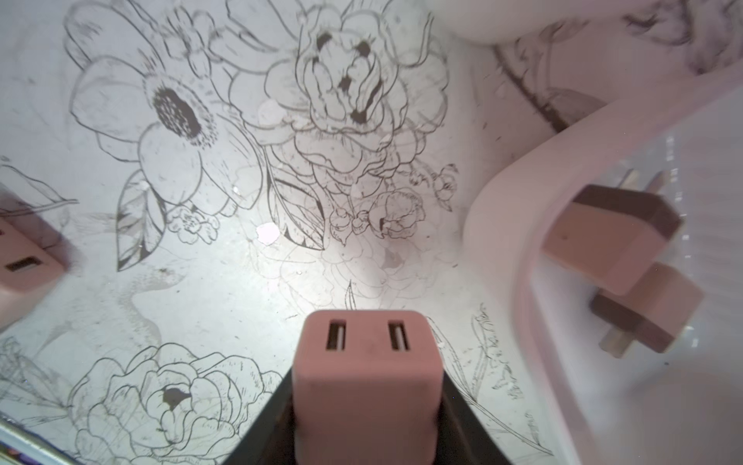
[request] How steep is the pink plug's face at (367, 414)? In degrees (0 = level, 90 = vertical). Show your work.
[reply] Normal (right, down, forward): (0.07, 0.24, -0.97)
Up: (0.15, 0.28, -0.95)
Result: 5 degrees
